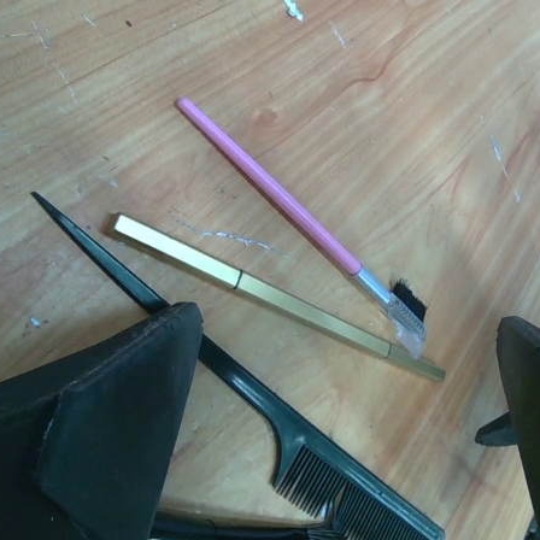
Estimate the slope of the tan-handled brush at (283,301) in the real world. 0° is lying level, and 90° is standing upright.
0°
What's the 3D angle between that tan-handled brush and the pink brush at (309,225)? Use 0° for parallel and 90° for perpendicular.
12°
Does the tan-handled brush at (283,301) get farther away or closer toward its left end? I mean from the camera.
closer
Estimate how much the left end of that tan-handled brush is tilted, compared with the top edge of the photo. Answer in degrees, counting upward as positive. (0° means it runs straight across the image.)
26
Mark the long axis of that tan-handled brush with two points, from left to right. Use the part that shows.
(115,220) and (443,378)
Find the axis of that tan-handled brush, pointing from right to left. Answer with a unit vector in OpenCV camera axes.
x=-0.76, y=-0.40, z=-0.51
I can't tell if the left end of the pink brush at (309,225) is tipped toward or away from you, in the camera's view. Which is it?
toward me
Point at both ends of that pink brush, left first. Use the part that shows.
(180,98) and (430,344)
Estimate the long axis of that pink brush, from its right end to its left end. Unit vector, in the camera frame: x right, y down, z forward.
x=-0.67, y=-0.58, z=-0.45
